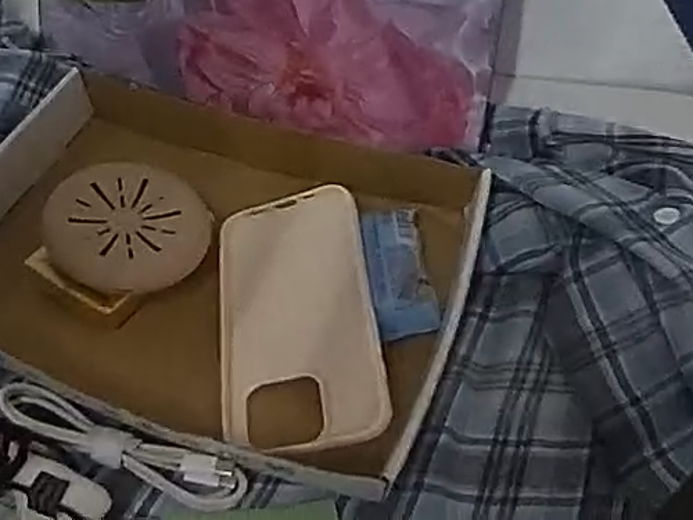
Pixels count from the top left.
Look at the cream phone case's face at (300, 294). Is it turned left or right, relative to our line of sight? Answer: Left.
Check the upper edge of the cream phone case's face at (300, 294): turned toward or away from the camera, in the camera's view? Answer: Away.
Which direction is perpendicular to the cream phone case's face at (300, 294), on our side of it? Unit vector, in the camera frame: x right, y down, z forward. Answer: x=-0.37, y=-0.44, z=-0.81
